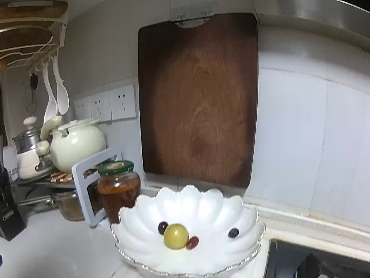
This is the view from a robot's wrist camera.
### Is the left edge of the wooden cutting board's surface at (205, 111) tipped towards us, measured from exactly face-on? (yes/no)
no

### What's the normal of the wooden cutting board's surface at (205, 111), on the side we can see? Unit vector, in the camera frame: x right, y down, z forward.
x=-0.42, y=0.15, z=-0.89

